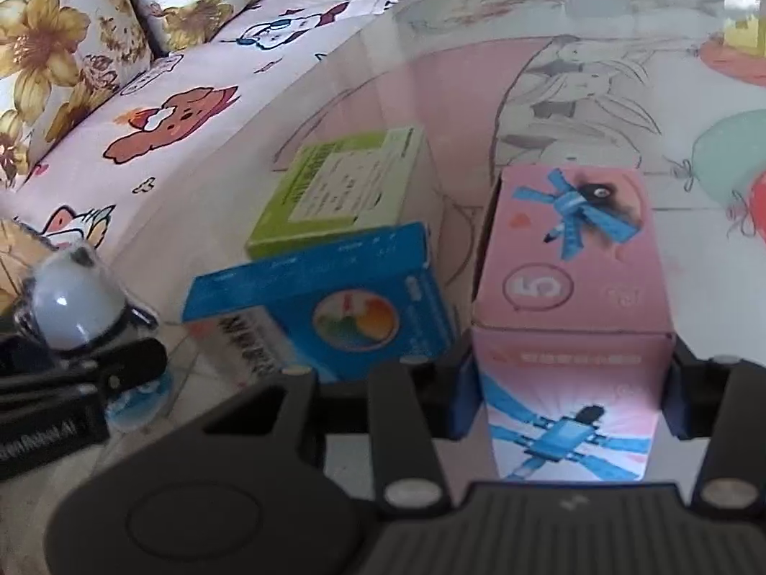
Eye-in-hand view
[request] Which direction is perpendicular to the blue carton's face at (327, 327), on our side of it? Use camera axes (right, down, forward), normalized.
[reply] [-0.01, 0.64, -0.77]
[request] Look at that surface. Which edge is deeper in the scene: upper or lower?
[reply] lower
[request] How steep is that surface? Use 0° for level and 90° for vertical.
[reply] 88 degrees
